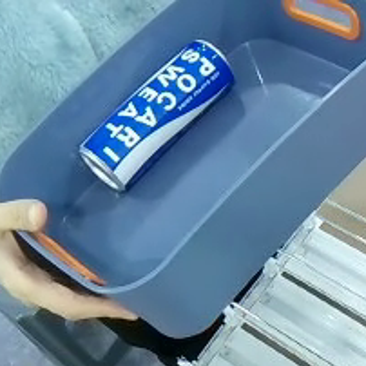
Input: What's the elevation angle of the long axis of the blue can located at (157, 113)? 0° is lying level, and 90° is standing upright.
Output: 0°
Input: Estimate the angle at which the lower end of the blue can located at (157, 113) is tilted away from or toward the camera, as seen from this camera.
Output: Toward the camera by 18°
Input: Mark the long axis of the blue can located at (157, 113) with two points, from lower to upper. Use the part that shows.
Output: (99, 177) and (218, 51)
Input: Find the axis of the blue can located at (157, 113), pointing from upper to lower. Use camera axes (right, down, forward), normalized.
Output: [-0.63, 0.74, -0.26]
